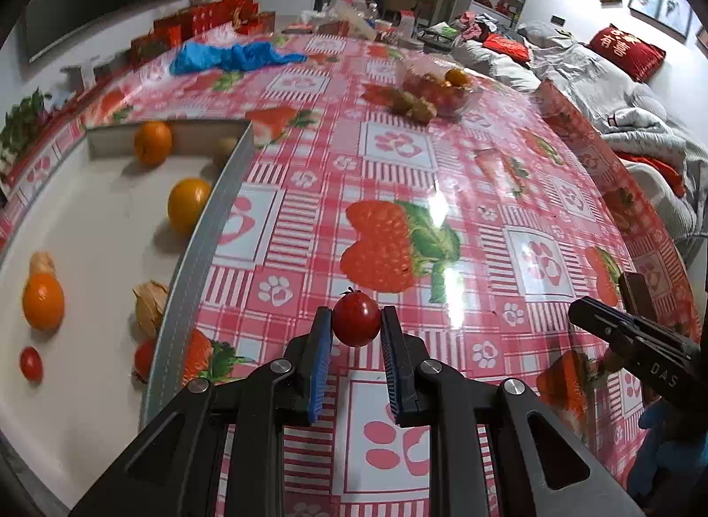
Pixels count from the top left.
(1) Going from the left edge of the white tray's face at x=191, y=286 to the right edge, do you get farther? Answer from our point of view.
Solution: Yes
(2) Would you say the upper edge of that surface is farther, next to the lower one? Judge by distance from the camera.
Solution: No
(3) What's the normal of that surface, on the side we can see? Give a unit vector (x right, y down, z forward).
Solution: [0.98, 0.13, 0.17]
